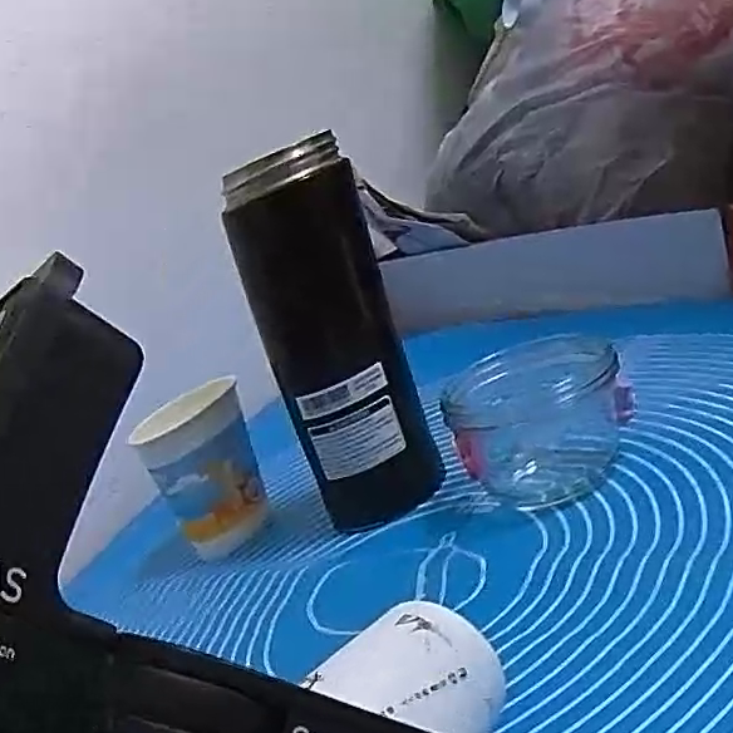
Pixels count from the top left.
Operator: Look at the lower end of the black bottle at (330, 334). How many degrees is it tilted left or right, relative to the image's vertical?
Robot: right by 17°
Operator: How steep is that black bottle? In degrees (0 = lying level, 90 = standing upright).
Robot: 87°
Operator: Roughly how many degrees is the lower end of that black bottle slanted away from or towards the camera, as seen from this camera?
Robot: away from the camera by 9°
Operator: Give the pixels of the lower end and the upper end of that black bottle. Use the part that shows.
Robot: (393, 519) and (282, 148)
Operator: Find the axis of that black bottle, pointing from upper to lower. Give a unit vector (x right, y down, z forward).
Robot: [0.34, 0.92, 0.19]
